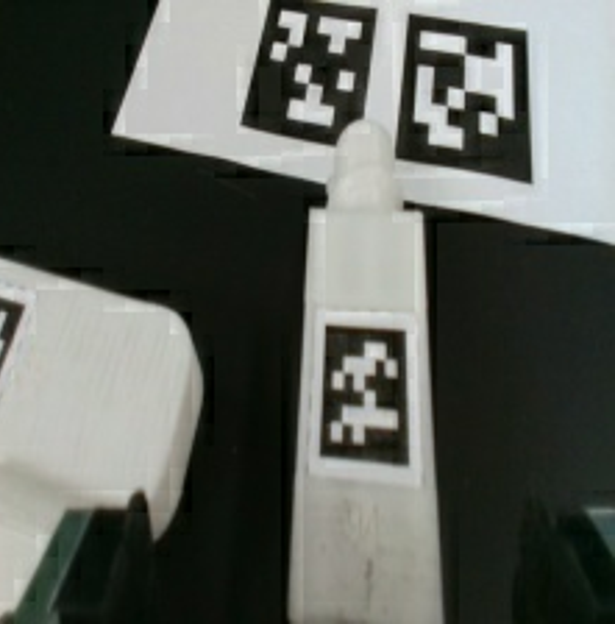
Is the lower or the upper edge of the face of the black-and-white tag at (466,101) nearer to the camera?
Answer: the lower edge
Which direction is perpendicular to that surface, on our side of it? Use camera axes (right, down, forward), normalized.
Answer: x=-0.07, y=-0.54, z=-0.84
